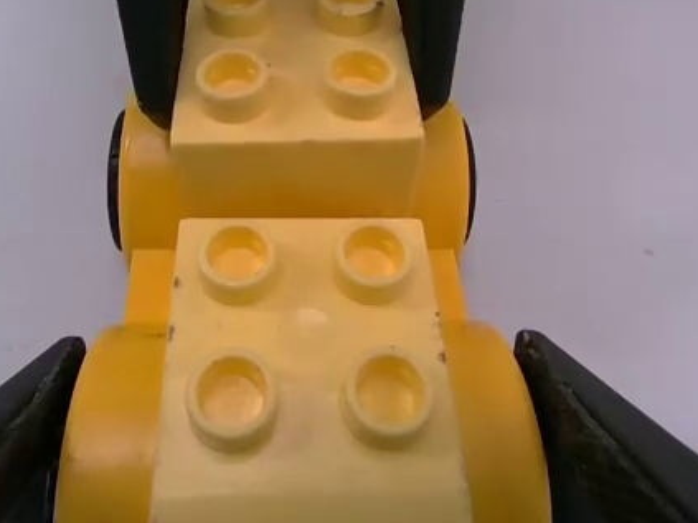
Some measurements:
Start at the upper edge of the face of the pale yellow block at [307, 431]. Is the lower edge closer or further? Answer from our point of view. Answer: Closer.
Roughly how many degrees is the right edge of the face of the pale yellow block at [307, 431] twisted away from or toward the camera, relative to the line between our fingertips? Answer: Away from the camera by 1 degree.
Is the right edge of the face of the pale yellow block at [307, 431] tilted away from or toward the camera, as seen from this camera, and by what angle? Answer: 0 degrees.
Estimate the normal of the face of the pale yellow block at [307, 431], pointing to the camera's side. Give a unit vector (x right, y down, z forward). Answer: (0.06, -0.48, -0.88)
